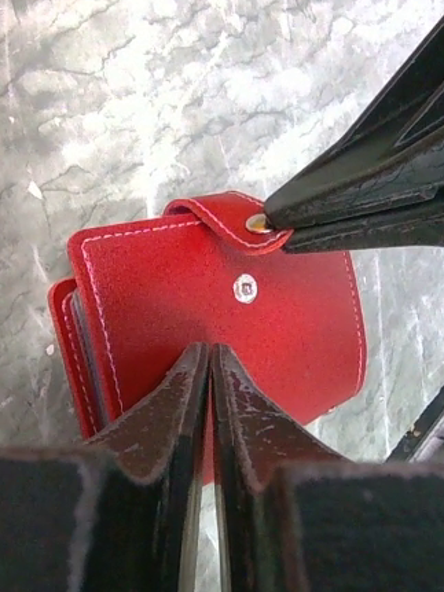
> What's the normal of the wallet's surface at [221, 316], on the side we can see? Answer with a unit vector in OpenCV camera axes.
x=0.61, y=-0.02, z=-0.79
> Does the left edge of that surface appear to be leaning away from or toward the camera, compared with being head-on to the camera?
toward
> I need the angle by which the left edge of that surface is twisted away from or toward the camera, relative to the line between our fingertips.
toward by 38 deg
